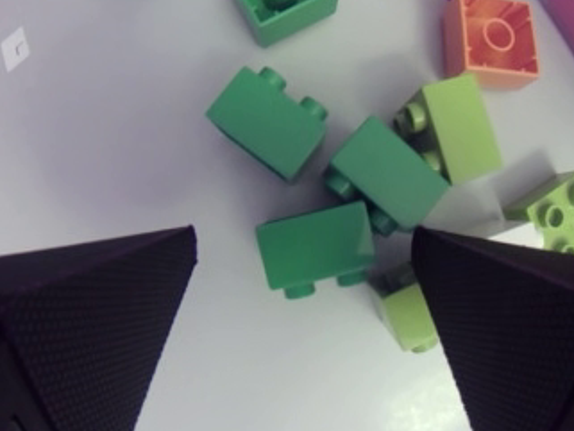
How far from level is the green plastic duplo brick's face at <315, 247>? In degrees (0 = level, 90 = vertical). 0°.
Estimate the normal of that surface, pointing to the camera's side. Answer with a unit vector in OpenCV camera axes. x=-0.04, y=0.01, z=-1.00
